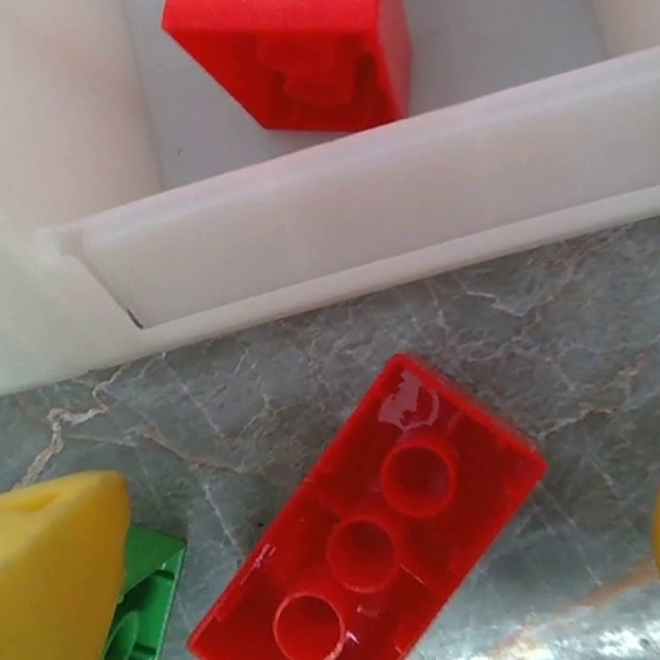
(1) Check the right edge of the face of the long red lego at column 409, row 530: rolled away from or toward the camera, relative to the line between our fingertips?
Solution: toward
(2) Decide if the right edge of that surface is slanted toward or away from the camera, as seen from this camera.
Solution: toward
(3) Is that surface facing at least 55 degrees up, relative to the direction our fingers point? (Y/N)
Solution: N
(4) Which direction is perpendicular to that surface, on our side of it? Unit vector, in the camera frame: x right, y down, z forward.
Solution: (-0.30, -0.01, -0.95)
